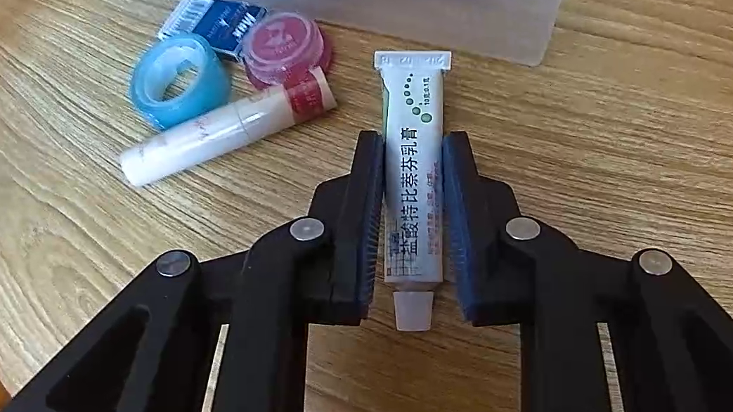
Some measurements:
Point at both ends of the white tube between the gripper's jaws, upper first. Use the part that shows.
(413, 51) and (411, 330)

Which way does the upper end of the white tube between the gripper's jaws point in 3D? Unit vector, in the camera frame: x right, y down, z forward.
(0.03, -1.00, 0.06)

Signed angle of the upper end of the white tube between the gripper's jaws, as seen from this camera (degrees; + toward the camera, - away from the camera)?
-6

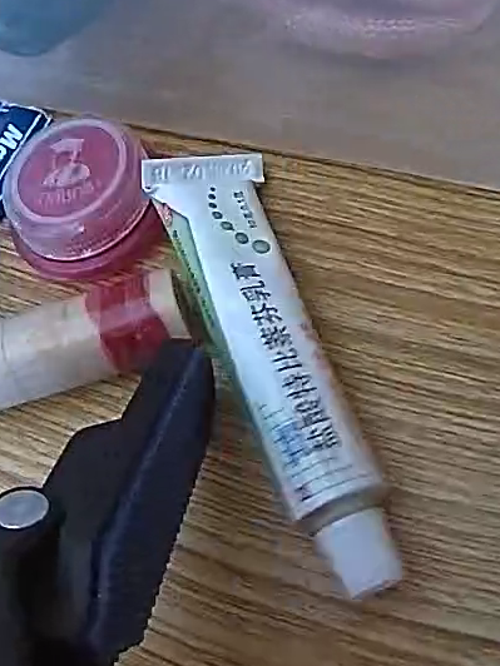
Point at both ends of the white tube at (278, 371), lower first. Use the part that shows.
(377, 592) and (190, 144)

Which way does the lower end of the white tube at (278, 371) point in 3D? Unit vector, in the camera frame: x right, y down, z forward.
(0.34, 0.86, -0.38)

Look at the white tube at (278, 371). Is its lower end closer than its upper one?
yes

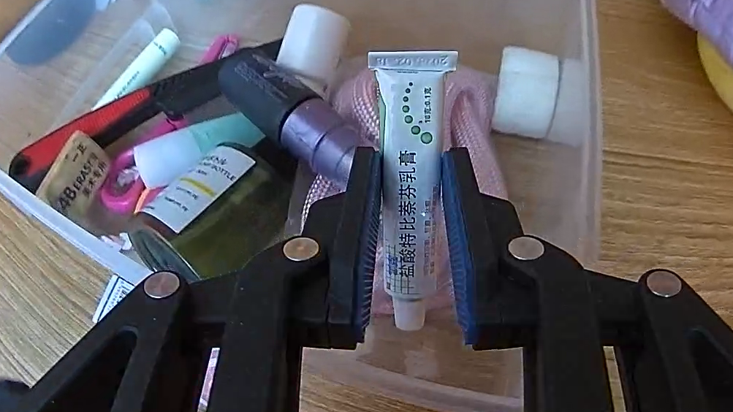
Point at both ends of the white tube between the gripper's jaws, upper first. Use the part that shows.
(412, 51) and (409, 330)

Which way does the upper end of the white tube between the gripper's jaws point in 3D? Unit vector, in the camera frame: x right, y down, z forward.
(-0.01, -0.92, -0.39)

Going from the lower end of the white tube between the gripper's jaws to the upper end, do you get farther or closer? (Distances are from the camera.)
closer

